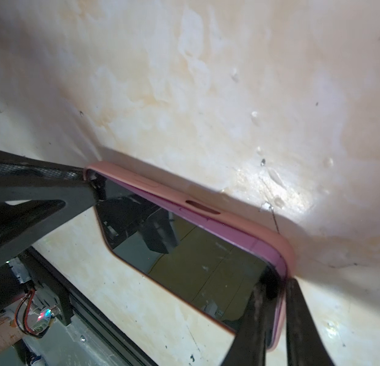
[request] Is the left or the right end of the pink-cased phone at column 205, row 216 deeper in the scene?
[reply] Left
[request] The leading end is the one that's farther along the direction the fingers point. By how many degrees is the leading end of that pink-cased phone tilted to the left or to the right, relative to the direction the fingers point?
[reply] Left by 65°
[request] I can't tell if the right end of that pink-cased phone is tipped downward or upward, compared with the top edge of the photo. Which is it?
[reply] Down
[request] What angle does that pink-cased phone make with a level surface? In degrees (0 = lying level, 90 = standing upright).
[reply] 0°
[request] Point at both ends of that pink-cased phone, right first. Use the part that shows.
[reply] column 297, row 260 and column 90, row 161
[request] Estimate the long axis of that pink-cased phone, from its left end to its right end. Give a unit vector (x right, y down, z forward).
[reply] x=0.72, y=0.32, z=-0.61
